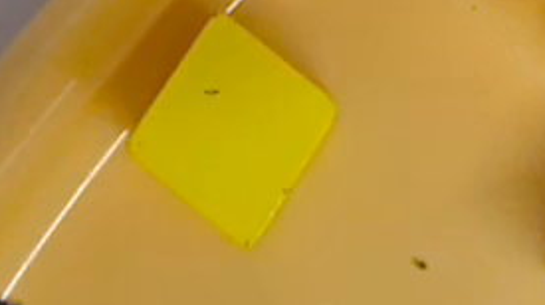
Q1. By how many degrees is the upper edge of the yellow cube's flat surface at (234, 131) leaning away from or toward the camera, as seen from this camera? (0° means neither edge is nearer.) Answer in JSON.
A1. {"direction": "away", "degrees": 2}

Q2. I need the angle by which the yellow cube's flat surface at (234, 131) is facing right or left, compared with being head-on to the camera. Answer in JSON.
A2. {"direction": "left", "degrees": 2}

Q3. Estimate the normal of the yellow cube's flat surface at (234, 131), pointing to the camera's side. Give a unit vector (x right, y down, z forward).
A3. x=0.00, y=-0.01, z=-1.00

